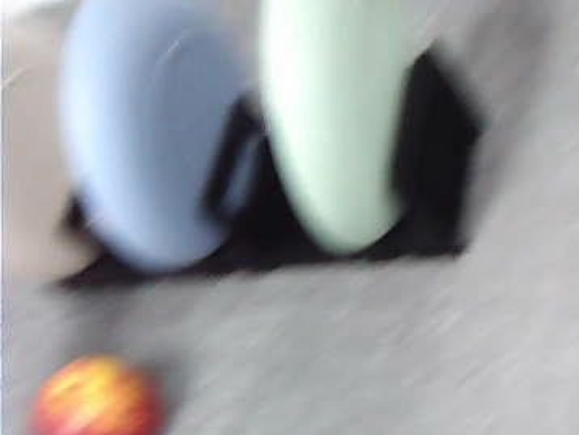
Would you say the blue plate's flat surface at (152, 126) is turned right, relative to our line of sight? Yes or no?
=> yes
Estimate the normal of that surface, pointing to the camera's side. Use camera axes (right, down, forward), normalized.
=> [0.87, 0.03, -0.50]
